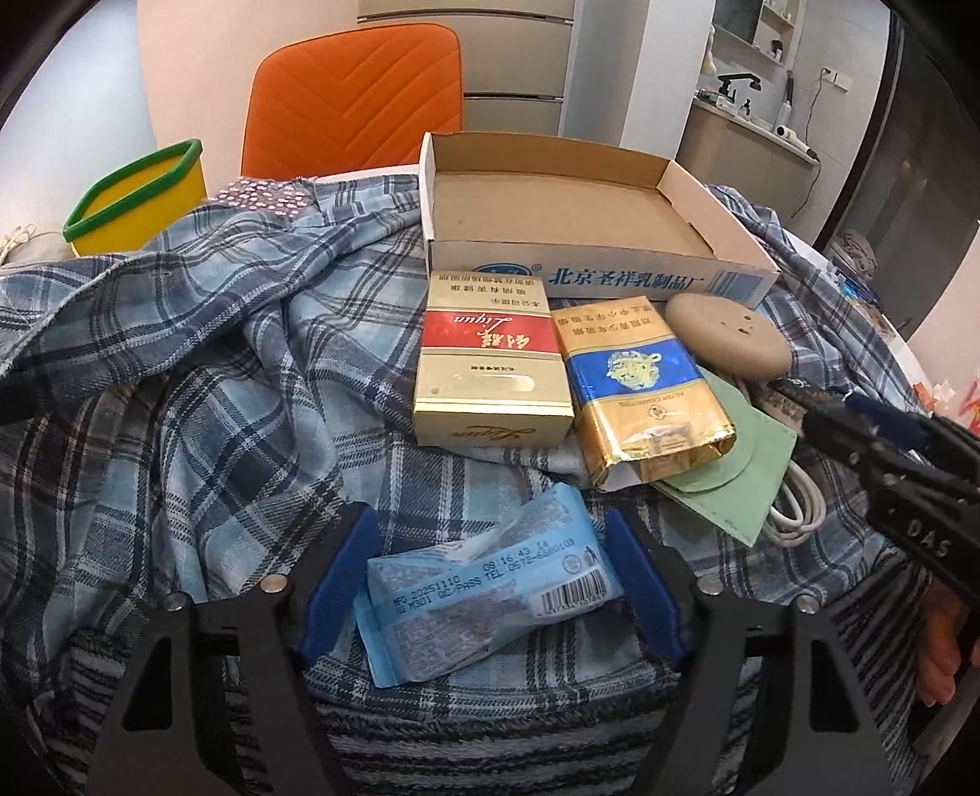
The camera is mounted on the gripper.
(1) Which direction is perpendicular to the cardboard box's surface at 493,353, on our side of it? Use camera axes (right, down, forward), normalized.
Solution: (0.10, -0.63, -0.77)
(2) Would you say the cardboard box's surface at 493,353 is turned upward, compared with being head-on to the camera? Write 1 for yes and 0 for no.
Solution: 1
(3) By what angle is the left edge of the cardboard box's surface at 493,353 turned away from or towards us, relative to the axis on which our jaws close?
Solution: 5 degrees towards
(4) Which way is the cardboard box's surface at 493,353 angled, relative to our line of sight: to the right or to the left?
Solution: right
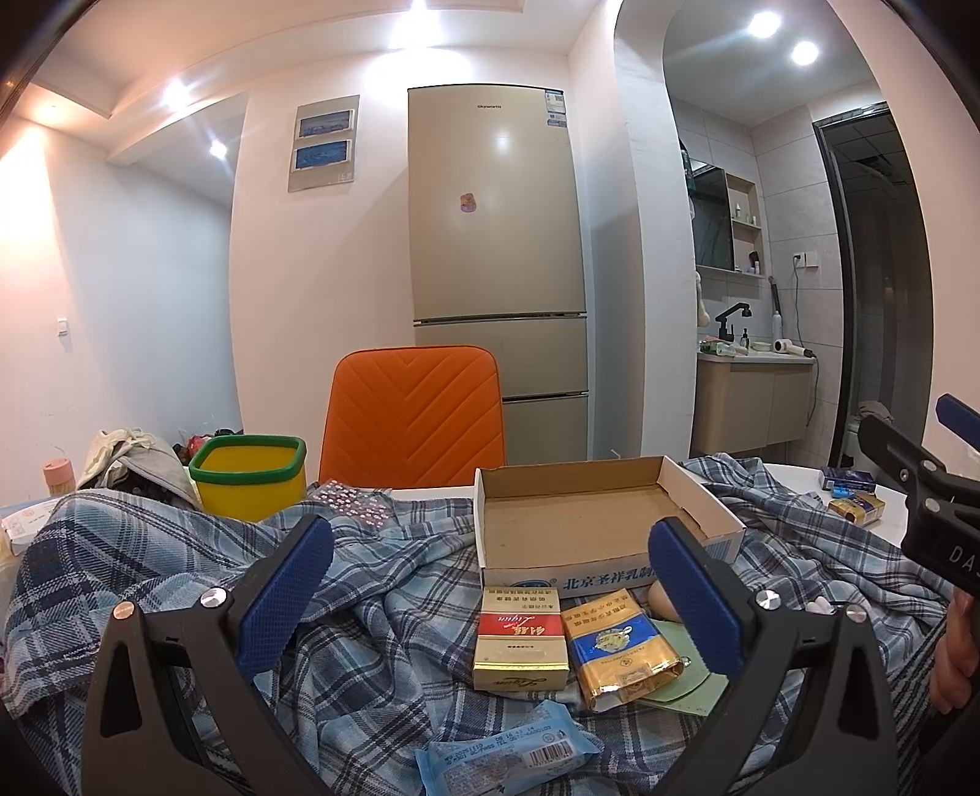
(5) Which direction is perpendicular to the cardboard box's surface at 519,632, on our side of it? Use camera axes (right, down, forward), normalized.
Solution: (0.01, -0.99, -0.12)
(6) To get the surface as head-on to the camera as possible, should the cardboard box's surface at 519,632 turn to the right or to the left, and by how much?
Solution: turn it 3 degrees left
